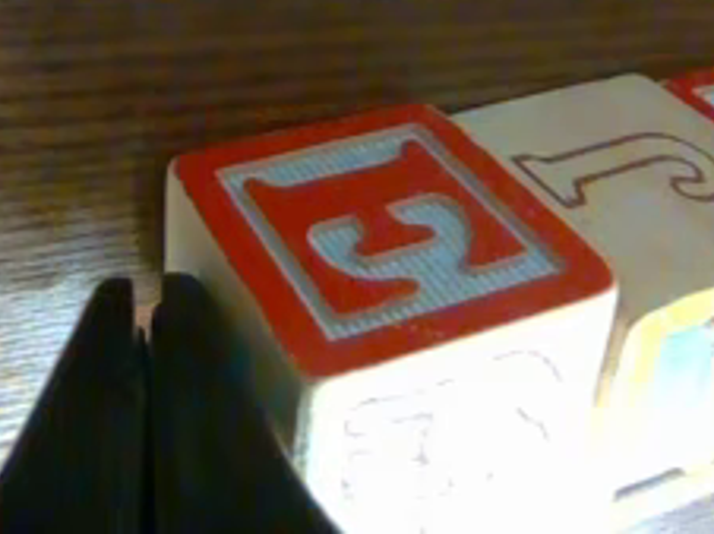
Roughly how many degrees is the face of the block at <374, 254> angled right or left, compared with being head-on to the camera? Right by 9°.
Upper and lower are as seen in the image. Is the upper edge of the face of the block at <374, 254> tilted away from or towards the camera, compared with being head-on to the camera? Away from the camera.
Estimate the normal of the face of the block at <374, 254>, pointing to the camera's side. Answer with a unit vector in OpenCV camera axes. (0.11, -0.69, -0.72)
